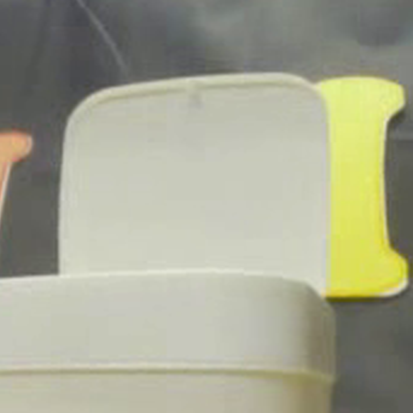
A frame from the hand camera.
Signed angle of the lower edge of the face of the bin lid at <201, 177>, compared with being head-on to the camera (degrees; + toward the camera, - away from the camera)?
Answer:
14
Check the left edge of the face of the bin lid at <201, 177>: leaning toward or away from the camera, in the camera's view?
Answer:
Away from the camera.
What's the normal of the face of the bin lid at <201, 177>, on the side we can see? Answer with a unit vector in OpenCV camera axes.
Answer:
(-0.26, -0.19, -0.95)
